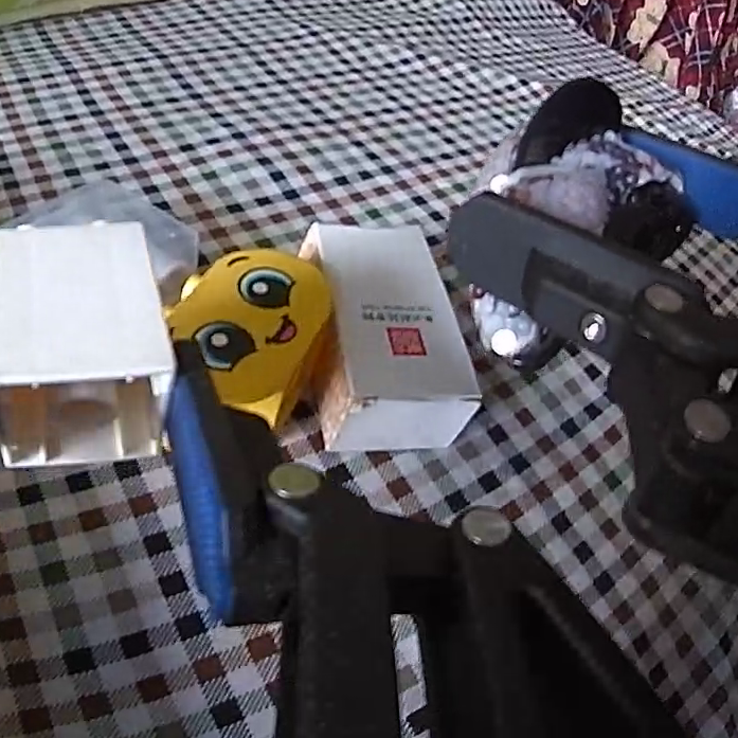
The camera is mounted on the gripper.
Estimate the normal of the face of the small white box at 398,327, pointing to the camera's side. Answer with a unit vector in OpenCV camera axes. x=0.25, y=-0.64, z=-0.73
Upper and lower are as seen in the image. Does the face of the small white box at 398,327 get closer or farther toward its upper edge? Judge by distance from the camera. farther
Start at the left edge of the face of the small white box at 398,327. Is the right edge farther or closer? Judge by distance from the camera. farther
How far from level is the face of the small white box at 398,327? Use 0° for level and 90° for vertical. 1°
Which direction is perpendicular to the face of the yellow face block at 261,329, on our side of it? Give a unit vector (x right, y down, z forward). x=0.25, y=-0.63, z=-0.74
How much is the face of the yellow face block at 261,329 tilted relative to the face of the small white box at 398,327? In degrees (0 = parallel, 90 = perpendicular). 1°
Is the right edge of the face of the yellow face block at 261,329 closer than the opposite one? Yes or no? no
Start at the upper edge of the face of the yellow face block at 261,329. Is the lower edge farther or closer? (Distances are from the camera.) closer
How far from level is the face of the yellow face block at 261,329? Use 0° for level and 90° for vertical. 0°
